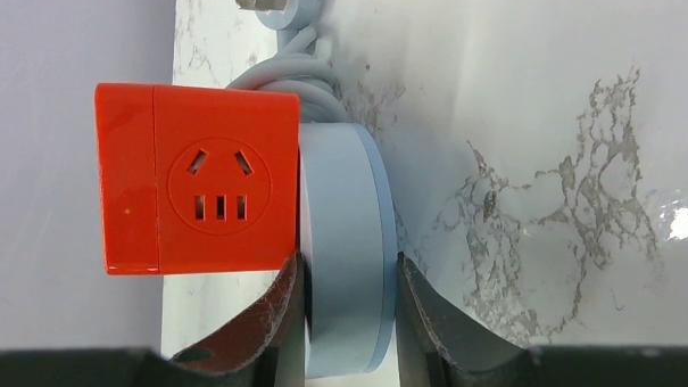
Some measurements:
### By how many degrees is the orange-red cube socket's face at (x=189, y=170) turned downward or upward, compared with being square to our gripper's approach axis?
up by 37 degrees

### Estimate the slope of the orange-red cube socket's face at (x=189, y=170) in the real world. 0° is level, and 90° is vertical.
71 degrees

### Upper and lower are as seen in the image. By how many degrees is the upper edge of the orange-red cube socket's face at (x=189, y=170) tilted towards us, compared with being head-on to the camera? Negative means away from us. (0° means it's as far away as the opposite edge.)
8

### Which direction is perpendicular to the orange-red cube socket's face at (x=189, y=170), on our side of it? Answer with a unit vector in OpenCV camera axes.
[0.28, 0.18, -0.94]

